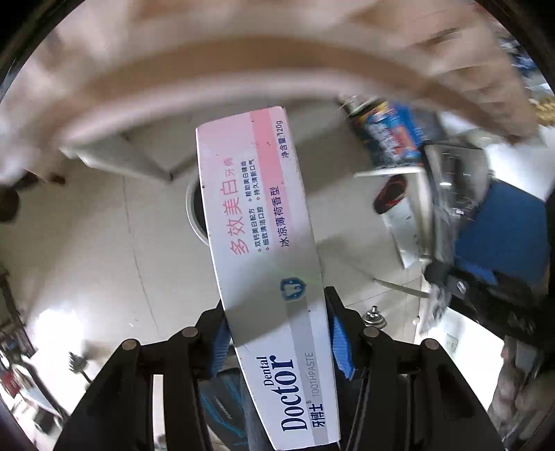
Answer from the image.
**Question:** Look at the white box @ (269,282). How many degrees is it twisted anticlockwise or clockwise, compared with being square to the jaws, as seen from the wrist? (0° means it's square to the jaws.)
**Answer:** 11 degrees anticlockwise

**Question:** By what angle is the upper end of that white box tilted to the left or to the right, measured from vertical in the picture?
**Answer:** 11 degrees to the left

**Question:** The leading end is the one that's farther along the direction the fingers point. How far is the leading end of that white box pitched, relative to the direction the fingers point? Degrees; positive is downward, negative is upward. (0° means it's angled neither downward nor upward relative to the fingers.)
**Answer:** -75

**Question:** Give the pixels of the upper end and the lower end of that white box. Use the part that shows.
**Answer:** (242,111) and (305,449)

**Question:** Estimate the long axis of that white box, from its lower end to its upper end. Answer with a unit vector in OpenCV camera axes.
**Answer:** (-0.17, -0.98, 0.05)

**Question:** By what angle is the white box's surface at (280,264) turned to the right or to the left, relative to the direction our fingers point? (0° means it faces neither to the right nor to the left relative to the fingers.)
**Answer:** 2 degrees to the left

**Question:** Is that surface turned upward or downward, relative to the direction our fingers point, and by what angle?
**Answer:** 15 degrees upward

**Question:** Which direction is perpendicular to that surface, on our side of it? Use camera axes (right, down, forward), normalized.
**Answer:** (-0.03, -0.05, -1.00)

